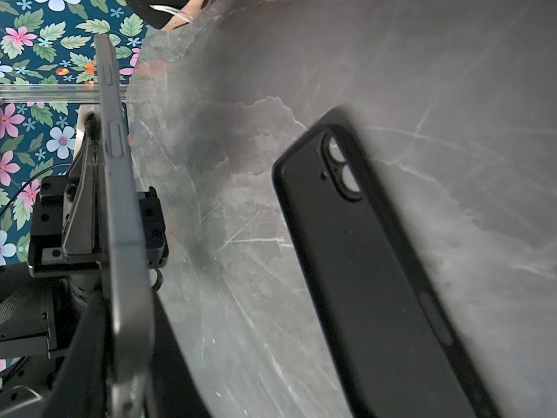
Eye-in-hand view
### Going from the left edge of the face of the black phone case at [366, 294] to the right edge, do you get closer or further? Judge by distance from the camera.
Closer

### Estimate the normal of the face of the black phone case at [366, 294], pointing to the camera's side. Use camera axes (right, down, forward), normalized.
x=-0.81, y=0.12, z=-0.57

